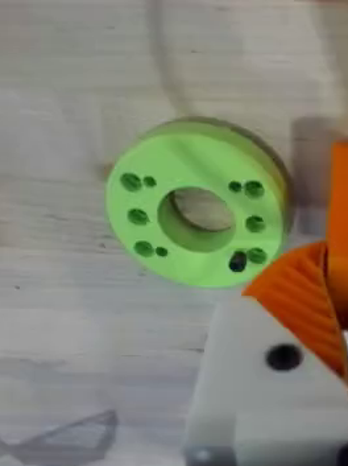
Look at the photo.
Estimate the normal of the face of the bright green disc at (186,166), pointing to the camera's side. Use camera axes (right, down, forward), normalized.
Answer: x=-0.29, y=0.54, z=-0.79
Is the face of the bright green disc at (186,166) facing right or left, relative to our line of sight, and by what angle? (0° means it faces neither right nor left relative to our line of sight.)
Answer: left by 18 degrees
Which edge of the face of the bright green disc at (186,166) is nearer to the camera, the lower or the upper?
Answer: upper
